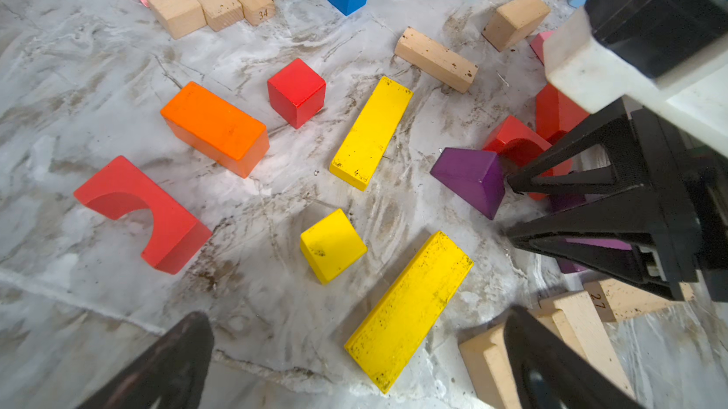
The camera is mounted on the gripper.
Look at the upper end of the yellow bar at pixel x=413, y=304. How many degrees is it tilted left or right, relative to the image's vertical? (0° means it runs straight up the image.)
35° right.
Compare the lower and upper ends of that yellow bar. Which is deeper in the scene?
The upper end.
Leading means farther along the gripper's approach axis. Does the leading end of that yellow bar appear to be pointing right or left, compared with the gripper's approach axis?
Right.
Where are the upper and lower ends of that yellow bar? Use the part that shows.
x=456, y=243 and x=365, y=373
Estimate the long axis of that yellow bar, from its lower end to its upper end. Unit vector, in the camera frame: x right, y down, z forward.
x=0.67, y=-0.66, z=0.35
